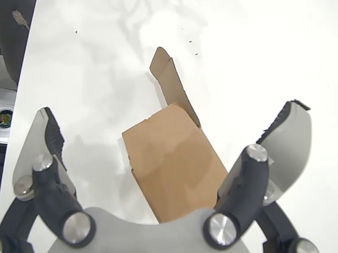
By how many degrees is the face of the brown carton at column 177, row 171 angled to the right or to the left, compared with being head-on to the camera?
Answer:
10° right
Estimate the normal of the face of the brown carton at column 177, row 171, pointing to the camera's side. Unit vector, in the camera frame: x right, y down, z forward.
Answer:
(0.13, -0.19, -0.97)
